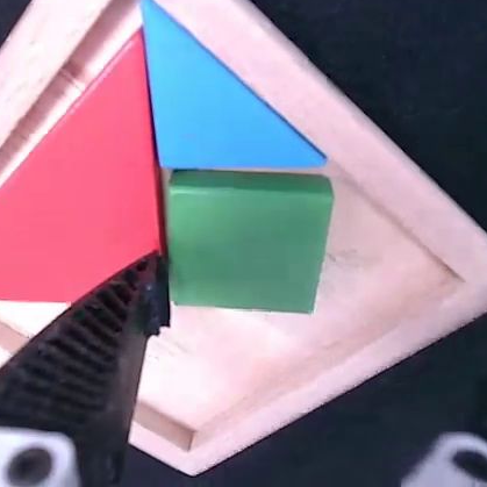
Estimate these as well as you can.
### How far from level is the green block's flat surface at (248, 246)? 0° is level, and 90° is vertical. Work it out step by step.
Normal (right, down, forward): [-0.02, 0.61, -0.79]
Up: [0.01, 0.61, -0.79]
Result: 2 degrees

